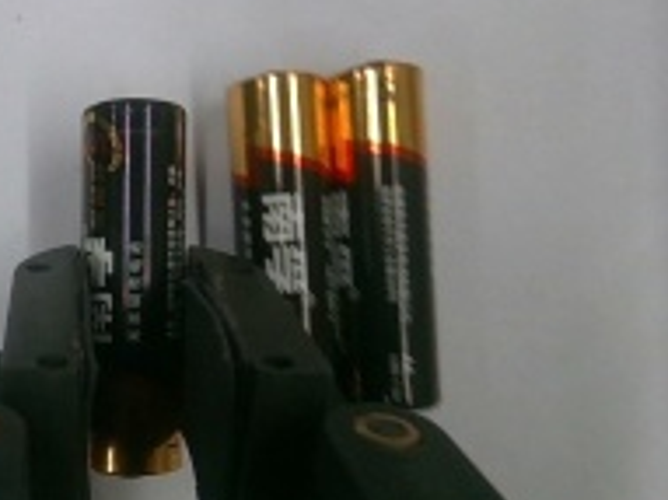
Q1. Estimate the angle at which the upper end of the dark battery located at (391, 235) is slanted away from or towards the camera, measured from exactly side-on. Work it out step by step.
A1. Ends: upper (380, 60); lower (401, 407)
Axis, lower to upper (right, down, forward): (-0.06, -1.00, 0.05)
Result: 4° away

